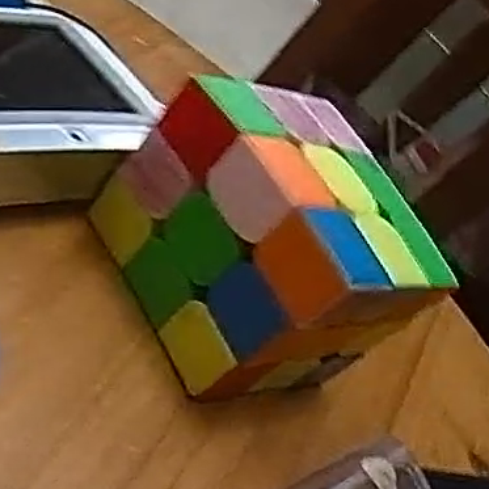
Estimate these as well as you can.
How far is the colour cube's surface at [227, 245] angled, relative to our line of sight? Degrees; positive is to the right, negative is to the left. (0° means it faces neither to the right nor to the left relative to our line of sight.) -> -39
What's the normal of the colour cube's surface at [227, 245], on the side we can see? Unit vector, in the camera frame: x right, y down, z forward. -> [-0.61, 0.04, -0.79]
